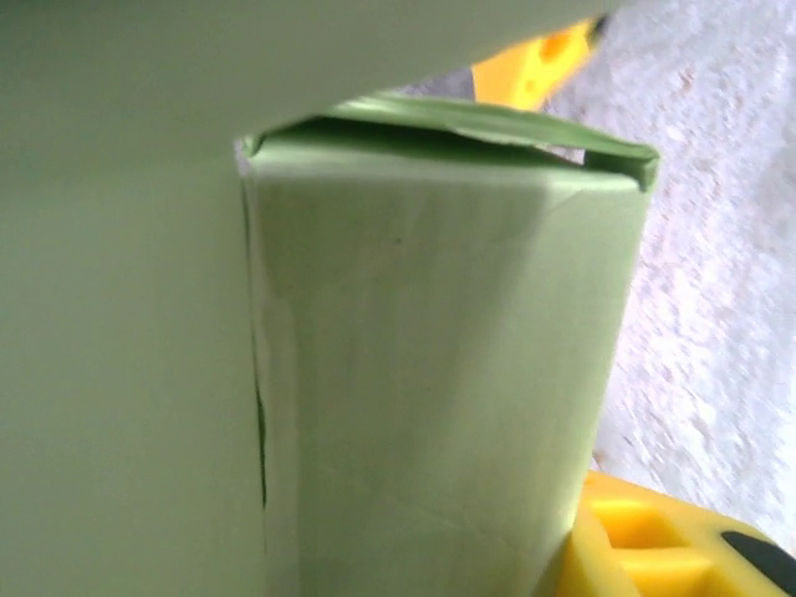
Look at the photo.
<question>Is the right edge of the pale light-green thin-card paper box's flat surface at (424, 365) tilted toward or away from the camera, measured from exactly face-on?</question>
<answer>away</answer>
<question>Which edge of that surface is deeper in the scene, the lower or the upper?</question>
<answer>lower</answer>
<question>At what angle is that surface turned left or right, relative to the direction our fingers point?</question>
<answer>right by 10°</answer>
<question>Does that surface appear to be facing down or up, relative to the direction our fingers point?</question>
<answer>up</answer>
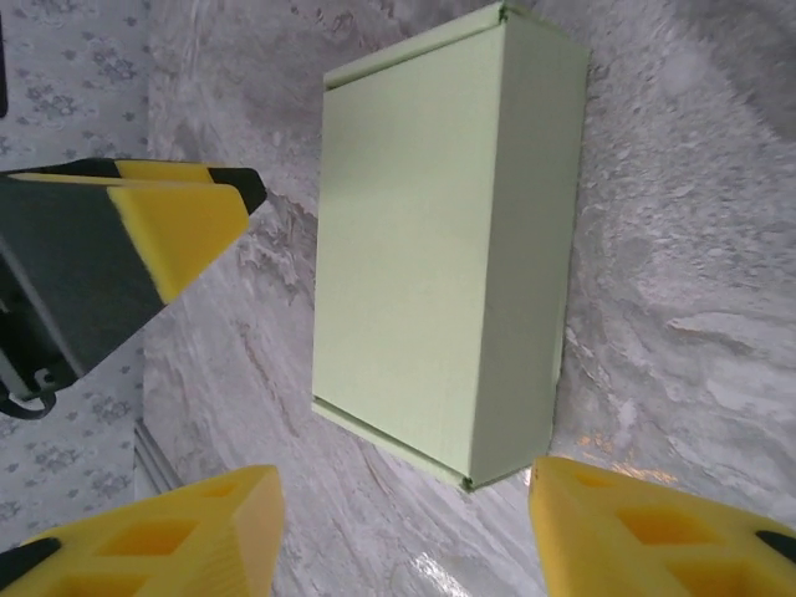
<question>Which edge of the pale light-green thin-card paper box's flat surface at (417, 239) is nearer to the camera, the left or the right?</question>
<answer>right</answer>
